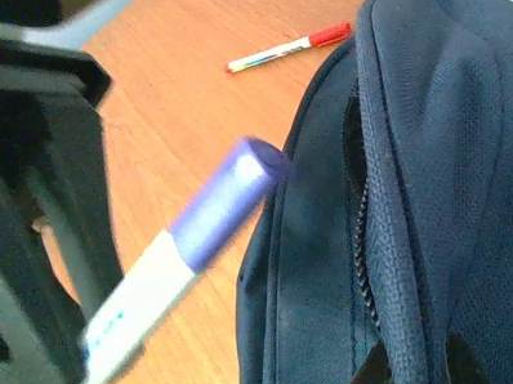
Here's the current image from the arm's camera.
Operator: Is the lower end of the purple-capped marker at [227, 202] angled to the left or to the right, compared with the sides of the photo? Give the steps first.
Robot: Ends: lower [181, 263]; upper [272, 145]
Result: left
